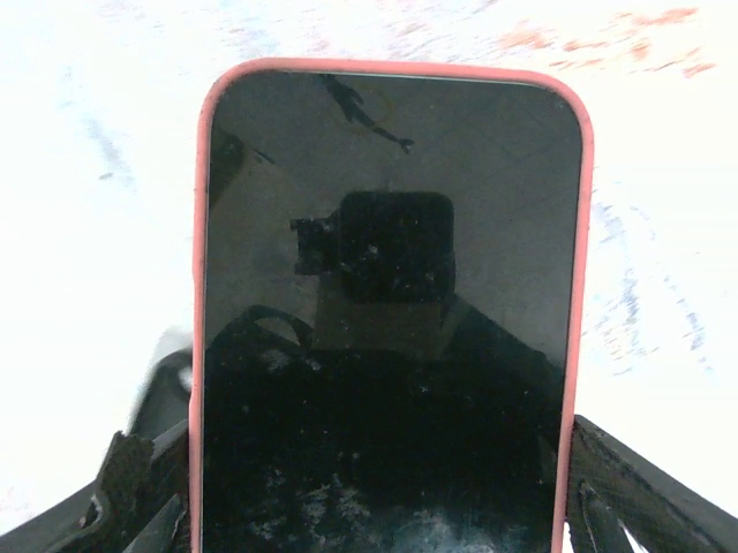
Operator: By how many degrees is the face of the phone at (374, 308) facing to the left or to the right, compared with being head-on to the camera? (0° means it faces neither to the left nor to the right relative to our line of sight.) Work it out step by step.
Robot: Normal (right, down, forward): (0.04, 0.05, -1.00)
Result: To the right by 3°
